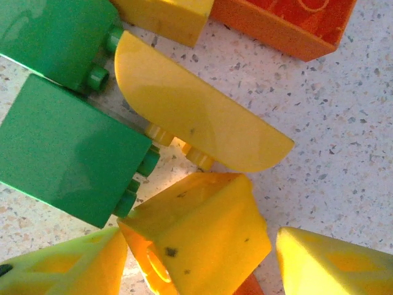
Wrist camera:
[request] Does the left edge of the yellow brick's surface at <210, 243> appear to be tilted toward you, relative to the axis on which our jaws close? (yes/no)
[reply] Yes
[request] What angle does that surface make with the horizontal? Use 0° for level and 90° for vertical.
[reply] 28°
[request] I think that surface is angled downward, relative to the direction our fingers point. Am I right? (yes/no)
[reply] No
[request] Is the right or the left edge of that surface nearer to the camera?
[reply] Left
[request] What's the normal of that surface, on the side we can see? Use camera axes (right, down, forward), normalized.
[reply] x=0.57, y=-0.07, z=-0.82
